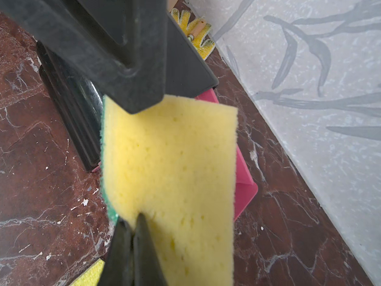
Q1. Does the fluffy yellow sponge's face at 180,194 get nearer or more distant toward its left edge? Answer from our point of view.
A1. Nearer

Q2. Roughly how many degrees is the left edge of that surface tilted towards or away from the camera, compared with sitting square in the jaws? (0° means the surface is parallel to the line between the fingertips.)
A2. 18° towards

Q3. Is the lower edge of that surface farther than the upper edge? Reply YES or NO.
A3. YES

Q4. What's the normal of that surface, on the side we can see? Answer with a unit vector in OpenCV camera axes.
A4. x=0.56, y=0.08, z=-0.82

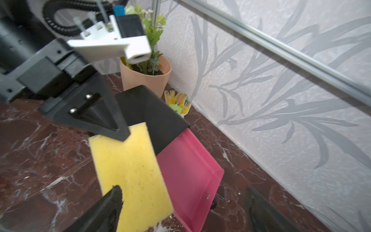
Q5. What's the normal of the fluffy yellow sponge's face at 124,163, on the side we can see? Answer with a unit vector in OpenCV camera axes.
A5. x=0.32, y=-0.39, z=-0.86

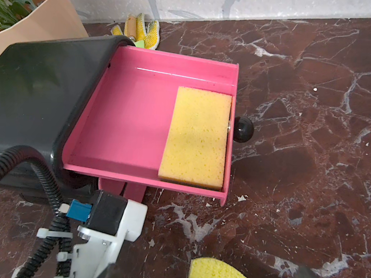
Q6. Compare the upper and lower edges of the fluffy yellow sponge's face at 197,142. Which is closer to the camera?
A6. Lower

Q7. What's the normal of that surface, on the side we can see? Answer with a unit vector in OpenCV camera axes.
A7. x=0.01, y=-0.48, z=-0.88

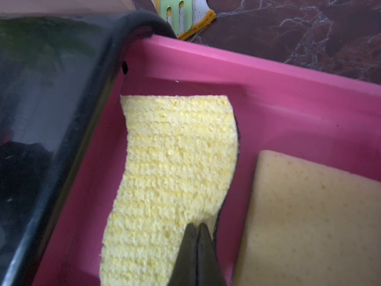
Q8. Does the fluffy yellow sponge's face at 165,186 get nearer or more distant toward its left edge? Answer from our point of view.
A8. More distant

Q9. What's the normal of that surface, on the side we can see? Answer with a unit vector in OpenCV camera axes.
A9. x=-0.18, y=-0.18, z=-0.97

